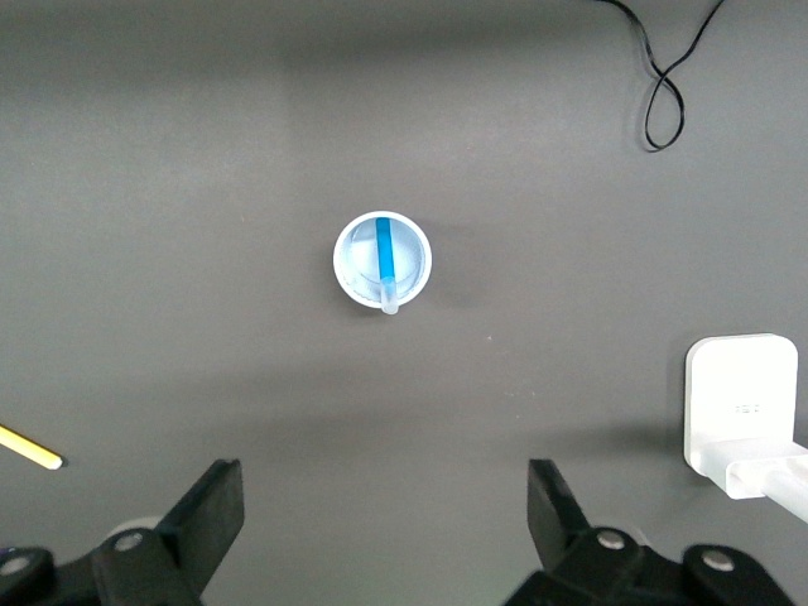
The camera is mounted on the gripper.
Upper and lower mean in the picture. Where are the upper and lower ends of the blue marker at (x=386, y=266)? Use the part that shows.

(x=382, y=217) and (x=390, y=314)

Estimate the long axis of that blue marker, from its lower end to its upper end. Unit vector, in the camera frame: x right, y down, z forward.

(-0.08, -0.78, 0.62)

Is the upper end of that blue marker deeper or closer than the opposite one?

deeper

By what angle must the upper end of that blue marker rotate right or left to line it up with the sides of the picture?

turn it 5° right

